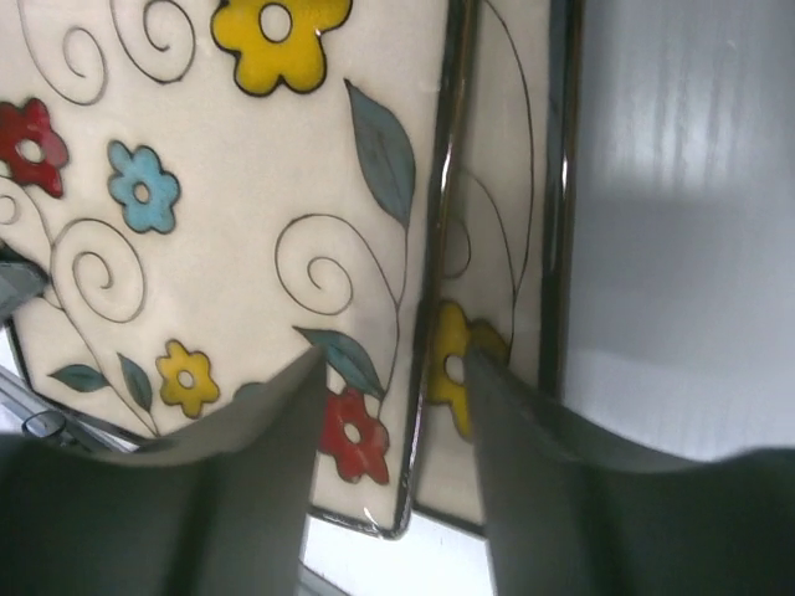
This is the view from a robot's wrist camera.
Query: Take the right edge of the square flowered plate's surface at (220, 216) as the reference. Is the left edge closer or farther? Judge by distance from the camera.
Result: farther
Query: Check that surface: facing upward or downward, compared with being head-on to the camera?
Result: down
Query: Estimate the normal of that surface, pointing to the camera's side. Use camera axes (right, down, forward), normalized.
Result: x=-0.38, y=0.30, z=-0.88
